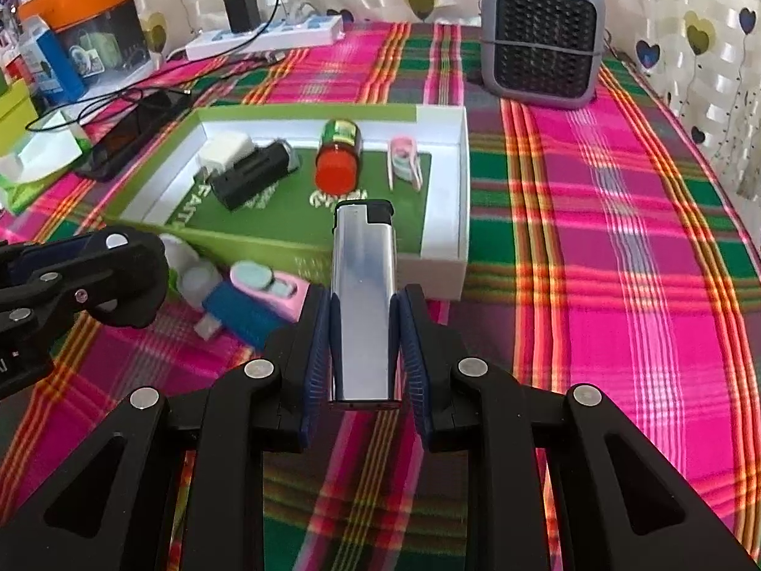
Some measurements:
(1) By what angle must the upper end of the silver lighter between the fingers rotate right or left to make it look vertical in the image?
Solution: Turn it 2° right
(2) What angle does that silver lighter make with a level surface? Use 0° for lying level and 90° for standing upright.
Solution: 11°
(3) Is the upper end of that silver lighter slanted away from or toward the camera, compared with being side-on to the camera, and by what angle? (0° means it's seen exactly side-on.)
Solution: 22° away from the camera
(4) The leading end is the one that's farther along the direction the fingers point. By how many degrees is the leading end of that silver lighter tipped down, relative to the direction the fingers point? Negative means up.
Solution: -39
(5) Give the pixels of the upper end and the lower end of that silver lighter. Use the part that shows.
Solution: (x=360, y=199) and (x=366, y=409)
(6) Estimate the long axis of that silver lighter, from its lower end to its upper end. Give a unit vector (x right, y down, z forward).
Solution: x=-0.05, y=-0.92, z=0.39
